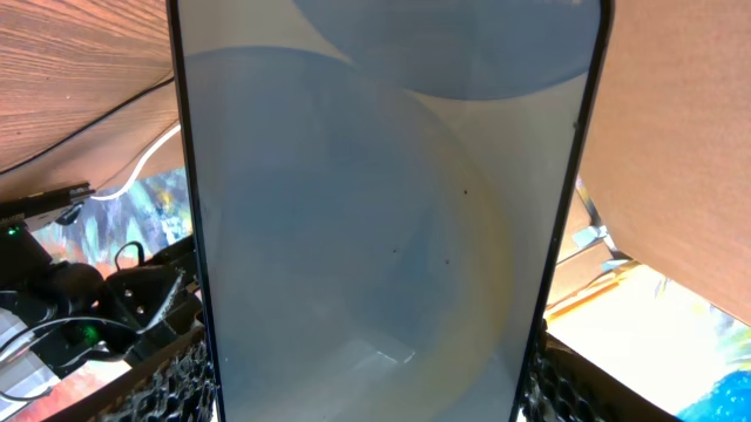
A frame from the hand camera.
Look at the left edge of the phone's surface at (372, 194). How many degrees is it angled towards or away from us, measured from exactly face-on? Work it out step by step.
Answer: Normal (right, down, forward): (0.04, 0.28, -0.96)
Result: 2° towards.
